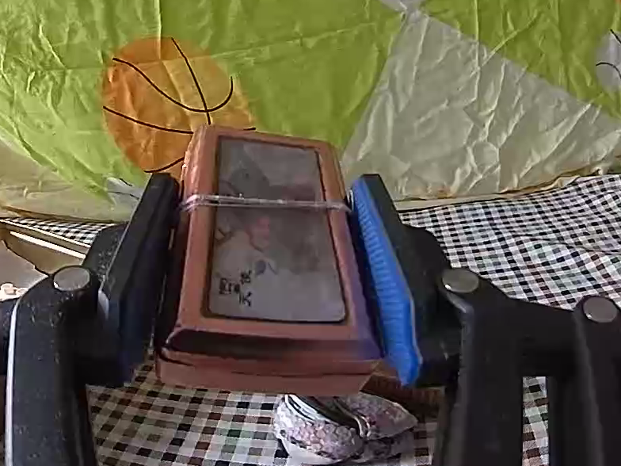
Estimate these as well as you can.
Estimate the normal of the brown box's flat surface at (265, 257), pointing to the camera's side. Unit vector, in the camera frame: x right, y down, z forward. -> x=0.20, y=-0.69, z=-0.70
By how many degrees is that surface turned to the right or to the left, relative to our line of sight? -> 11 degrees right
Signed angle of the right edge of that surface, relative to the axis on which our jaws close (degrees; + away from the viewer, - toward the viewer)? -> 8
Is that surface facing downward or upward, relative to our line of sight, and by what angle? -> 41 degrees up
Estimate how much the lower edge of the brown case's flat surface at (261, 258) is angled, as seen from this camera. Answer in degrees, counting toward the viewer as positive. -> 41
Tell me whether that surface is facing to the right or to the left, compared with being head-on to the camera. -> right
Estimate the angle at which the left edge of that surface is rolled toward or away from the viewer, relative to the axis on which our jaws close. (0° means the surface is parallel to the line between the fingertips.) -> 8 degrees toward
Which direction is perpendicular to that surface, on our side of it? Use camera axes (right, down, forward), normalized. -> x=0.19, y=-0.69, z=-0.70
